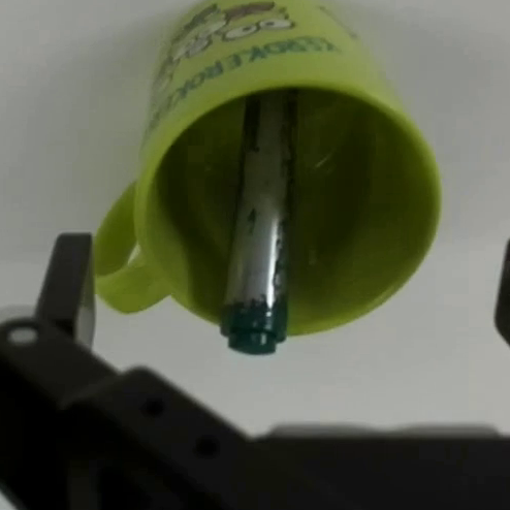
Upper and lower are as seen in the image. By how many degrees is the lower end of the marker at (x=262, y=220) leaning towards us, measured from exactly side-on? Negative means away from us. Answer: 26
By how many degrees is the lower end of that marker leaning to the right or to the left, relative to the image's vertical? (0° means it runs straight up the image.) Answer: 5° left
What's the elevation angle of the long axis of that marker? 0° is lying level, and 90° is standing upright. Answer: 56°
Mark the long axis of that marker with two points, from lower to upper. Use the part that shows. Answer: (x=250, y=353) and (x=274, y=89)
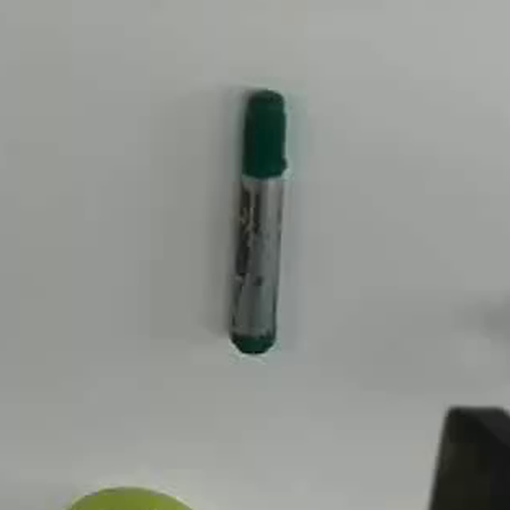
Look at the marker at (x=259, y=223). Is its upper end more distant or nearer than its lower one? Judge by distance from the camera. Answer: nearer
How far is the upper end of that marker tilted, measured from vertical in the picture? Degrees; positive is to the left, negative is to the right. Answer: -4
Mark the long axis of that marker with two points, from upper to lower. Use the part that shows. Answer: (x=268, y=90) and (x=249, y=354)
